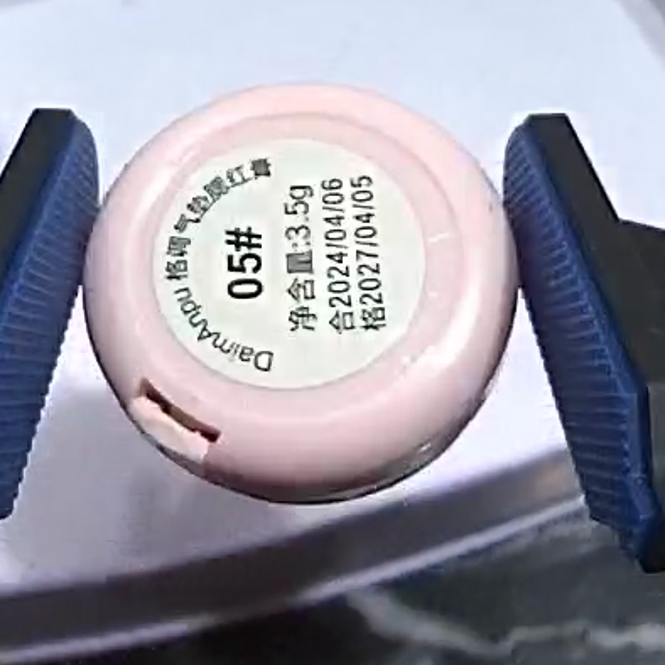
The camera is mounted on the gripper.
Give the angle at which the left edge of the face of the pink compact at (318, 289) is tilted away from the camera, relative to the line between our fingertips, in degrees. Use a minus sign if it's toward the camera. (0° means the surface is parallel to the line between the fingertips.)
3
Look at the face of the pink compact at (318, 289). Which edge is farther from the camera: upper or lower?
the upper edge
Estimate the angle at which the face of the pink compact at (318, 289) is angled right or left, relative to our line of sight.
left by 3 degrees
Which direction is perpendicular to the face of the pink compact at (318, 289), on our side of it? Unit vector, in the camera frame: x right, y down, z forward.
x=-0.03, y=-0.33, z=-0.94
